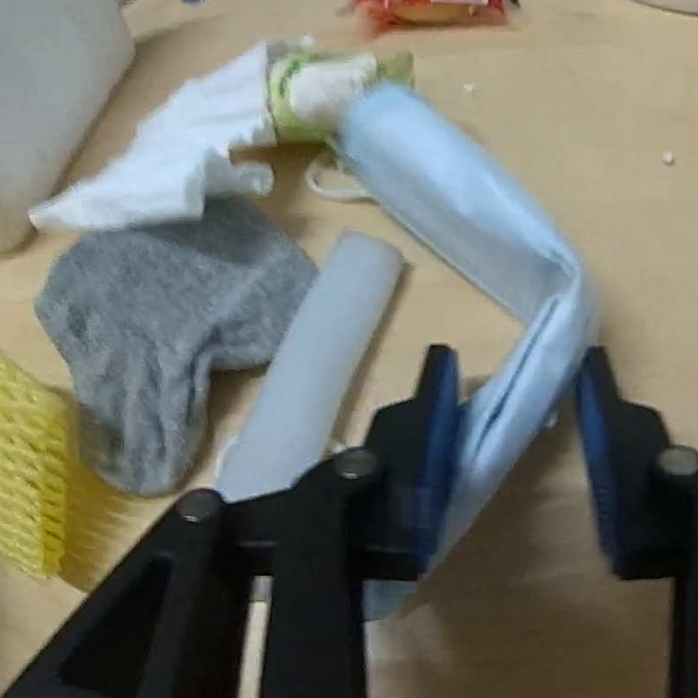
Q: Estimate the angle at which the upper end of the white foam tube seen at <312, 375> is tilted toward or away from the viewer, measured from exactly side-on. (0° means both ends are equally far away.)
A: away by 20 degrees
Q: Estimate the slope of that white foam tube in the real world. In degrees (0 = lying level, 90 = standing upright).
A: 5 degrees
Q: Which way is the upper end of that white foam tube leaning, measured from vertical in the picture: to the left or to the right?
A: right
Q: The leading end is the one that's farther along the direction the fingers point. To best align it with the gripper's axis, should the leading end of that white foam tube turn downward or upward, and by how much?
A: turn it down by 32 degrees
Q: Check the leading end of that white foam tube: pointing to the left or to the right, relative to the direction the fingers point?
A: right
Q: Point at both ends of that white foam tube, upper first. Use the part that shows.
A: <381, 239> and <251, 512>
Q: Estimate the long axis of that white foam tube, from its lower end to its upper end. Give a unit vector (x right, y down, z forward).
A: [0.40, -0.83, 0.38]
